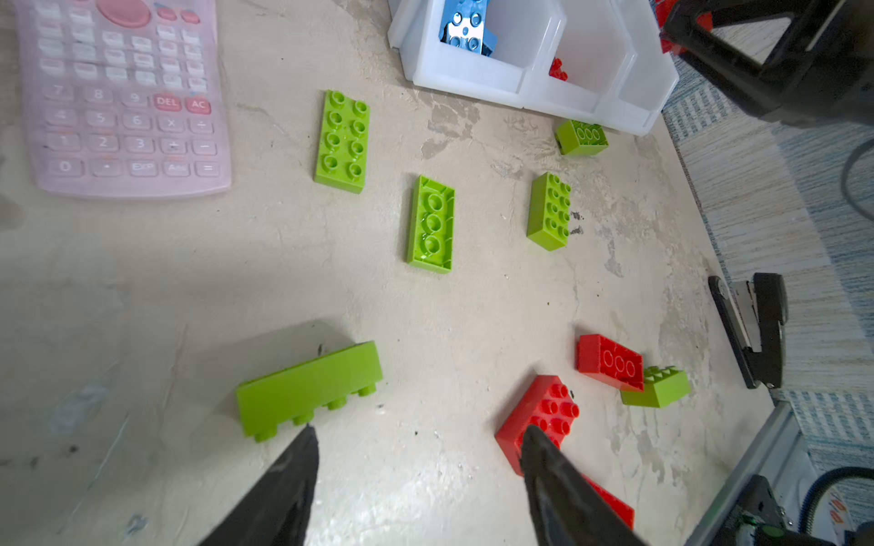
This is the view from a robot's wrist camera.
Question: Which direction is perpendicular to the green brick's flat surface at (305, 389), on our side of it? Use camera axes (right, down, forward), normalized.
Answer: (0.52, -0.23, -0.82)

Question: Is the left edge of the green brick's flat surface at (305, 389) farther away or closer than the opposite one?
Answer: closer

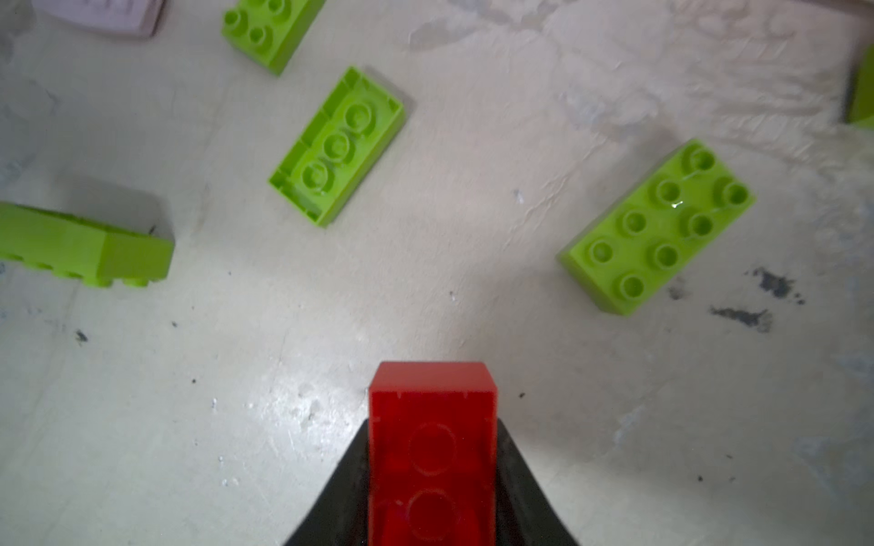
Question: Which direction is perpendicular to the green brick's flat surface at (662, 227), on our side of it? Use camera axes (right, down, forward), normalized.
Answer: (-0.11, -0.05, -0.99)

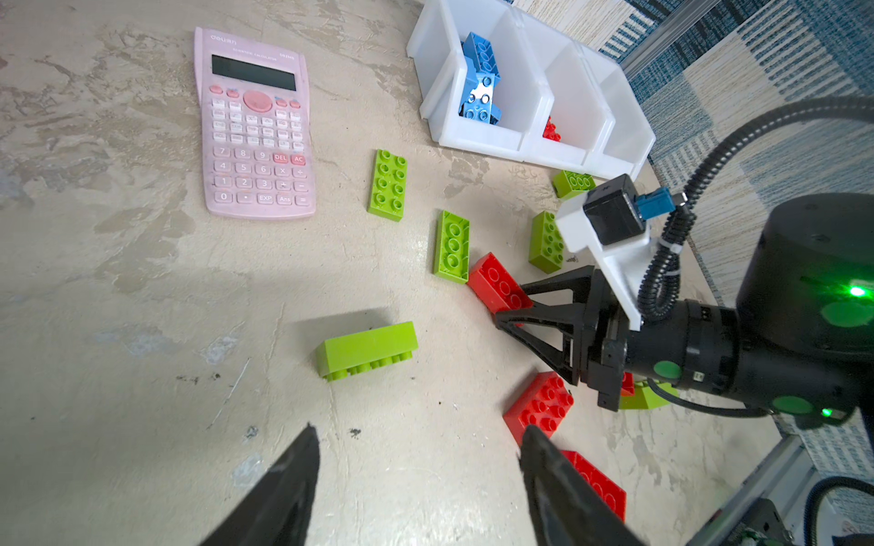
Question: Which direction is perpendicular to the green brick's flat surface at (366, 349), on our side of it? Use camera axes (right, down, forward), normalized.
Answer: (0.49, -0.34, -0.80)

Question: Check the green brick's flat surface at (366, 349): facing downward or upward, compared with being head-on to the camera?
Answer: upward

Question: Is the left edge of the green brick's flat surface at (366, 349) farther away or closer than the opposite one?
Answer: closer

